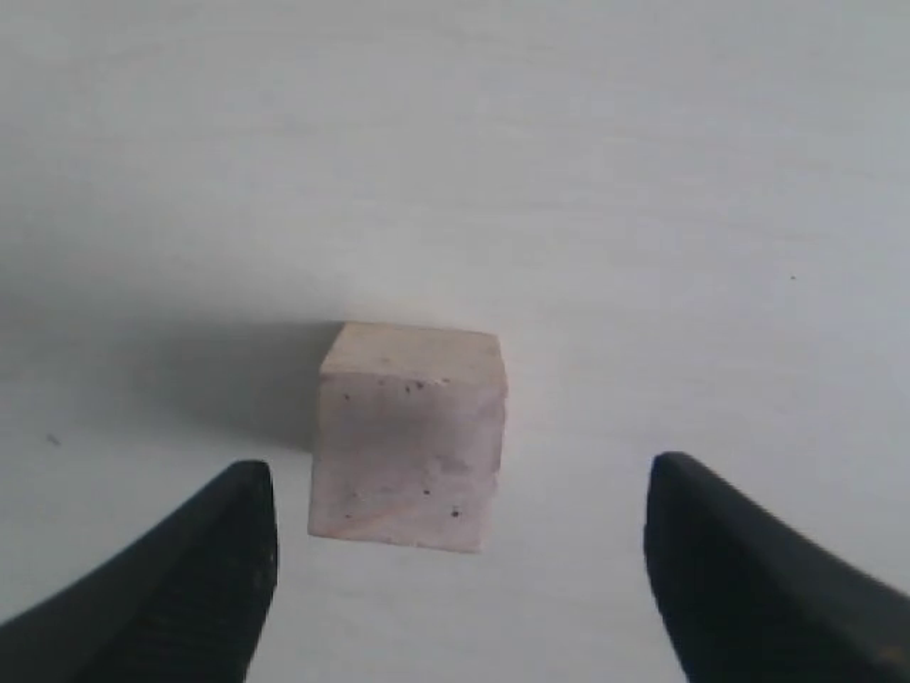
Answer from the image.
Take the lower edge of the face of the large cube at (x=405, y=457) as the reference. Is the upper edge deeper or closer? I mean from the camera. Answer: closer
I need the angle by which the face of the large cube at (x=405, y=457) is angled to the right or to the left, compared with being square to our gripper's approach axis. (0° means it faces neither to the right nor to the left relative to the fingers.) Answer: left by 2°
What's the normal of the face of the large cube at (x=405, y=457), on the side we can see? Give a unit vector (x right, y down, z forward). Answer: (-0.01, 0.29, -0.96)
